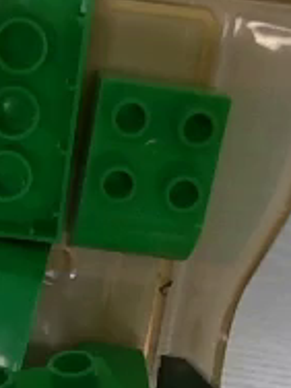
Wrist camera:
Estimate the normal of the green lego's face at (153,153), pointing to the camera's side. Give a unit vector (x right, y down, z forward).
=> [0.13, 0.29, -0.95]
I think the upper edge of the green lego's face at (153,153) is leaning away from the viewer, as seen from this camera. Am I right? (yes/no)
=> No.
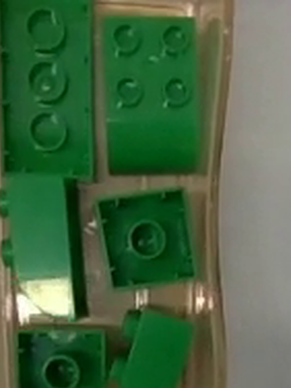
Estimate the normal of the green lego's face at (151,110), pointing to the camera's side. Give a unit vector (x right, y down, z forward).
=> [0.00, -0.13, -0.99]
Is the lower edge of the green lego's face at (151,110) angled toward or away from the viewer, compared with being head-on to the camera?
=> Toward the viewer.
